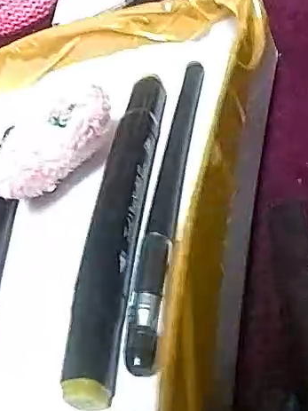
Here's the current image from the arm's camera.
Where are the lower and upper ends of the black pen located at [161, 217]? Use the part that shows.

[135, 375] and [200, 62]

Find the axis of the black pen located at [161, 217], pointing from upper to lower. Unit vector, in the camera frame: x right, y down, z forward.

(-0.17, 0.75, -0.64)

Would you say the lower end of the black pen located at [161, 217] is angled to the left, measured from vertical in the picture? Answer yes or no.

yes

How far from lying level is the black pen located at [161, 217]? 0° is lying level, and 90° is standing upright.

0 degrees

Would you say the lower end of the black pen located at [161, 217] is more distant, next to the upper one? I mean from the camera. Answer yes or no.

no

